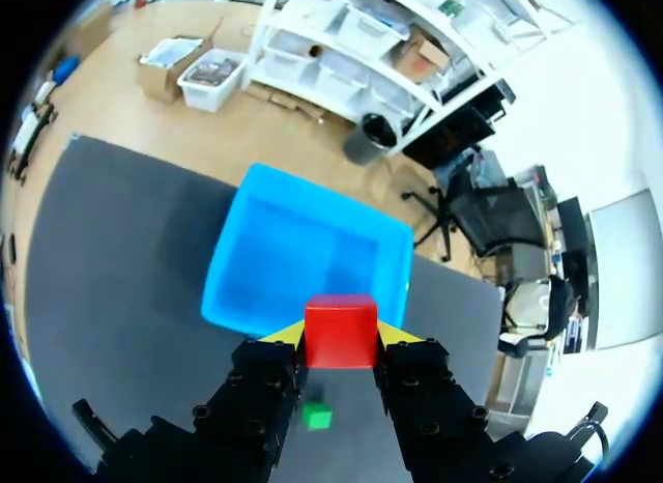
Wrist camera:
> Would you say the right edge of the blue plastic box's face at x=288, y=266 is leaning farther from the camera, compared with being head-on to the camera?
yes
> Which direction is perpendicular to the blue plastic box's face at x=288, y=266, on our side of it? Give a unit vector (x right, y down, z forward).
x=0.42, y=-0.16, z=-0.89
